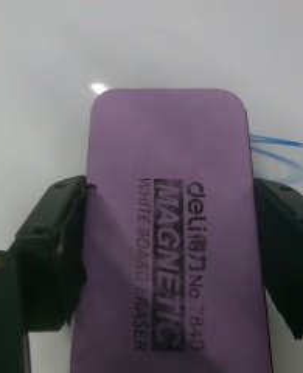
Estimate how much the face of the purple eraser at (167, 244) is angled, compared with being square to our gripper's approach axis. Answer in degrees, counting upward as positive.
35

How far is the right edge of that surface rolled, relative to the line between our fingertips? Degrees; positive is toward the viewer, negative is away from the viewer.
4

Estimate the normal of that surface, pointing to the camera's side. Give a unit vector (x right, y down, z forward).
(-0.01, -0.29, -0.96)

